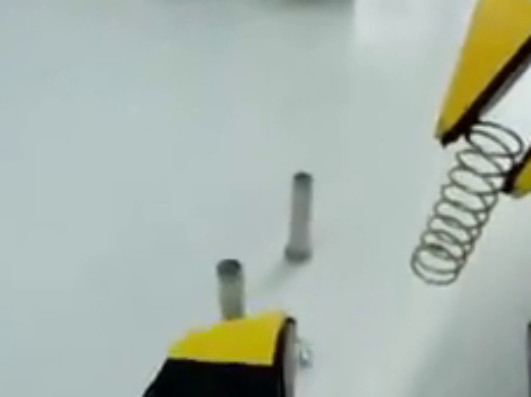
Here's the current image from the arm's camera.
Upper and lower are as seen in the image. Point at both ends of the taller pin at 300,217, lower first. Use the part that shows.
297,263 and 303,171

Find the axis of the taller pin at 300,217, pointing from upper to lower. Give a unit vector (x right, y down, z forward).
[-0.04, 0.82, 0.58]

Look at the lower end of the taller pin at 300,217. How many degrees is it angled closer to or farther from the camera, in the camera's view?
Farther by 37°

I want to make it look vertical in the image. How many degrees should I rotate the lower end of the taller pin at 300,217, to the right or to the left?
Turn it right by 4°

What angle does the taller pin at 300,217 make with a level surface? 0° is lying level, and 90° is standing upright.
89°

